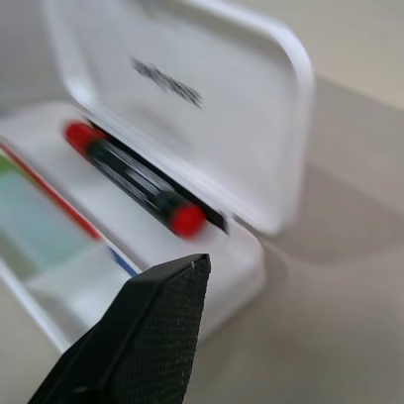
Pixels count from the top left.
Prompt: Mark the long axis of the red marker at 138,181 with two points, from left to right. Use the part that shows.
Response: 67,125 and 200,231

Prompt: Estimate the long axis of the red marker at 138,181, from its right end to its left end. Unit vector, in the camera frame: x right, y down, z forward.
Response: x=-0.61, y=-0.46, z=0.65

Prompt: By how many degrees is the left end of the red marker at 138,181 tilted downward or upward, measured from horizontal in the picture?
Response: up by 39 degrees

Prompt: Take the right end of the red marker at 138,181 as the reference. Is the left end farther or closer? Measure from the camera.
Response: farther

